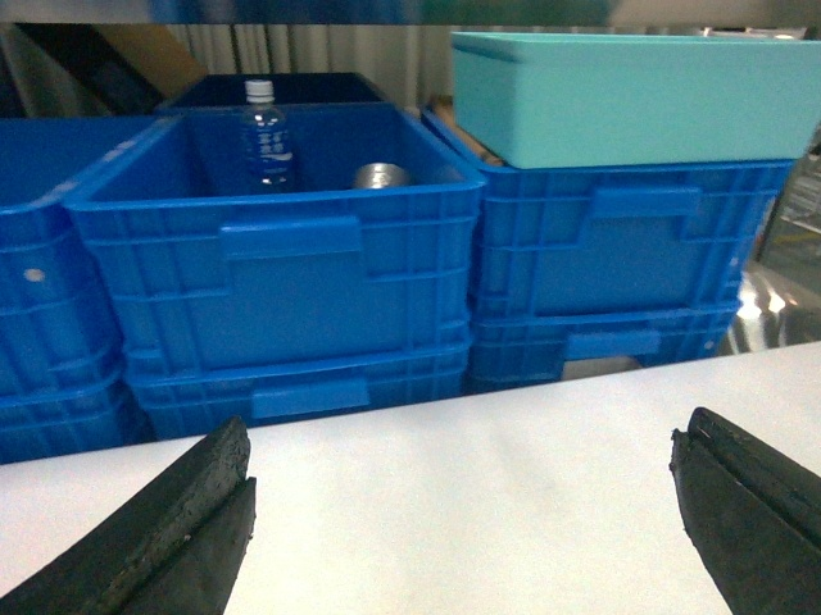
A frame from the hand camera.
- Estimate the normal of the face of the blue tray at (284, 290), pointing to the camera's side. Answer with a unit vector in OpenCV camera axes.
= [0.19, 0.51, -0.84]
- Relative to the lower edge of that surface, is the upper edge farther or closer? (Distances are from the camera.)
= Closer
